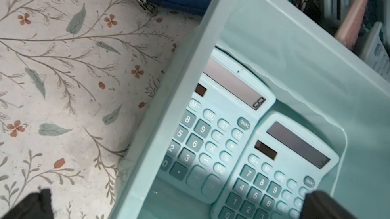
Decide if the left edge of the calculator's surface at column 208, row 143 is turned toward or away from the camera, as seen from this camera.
toward
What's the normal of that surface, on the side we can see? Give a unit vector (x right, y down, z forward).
(0.32, 0.20, -0.93)
